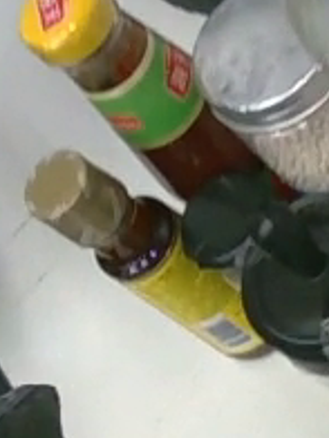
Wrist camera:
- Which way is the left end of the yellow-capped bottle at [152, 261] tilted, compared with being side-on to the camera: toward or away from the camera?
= toward the camera
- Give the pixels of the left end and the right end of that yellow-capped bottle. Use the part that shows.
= [39, 163] and [261, 354]
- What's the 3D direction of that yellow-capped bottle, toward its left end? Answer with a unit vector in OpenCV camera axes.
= [-0.57, -0.54, -0.62]
